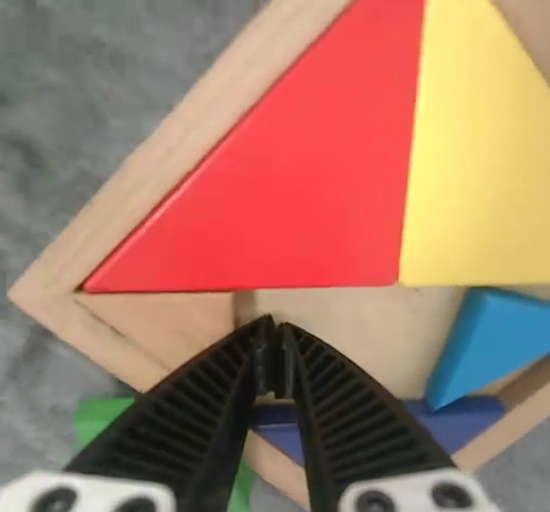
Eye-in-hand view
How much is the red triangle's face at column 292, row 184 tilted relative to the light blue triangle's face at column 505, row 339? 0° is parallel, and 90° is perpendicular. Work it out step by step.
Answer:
Normal (right, down, forward): (0.06, 0.42, -0.90)
Other normal: (0.03, 0.44, -0.90)
Result: 2°
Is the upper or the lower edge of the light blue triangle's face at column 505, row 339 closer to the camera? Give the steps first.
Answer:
Normal (right, down, forward): (0.03, 0.44, -0.90)
Result: the upper edge
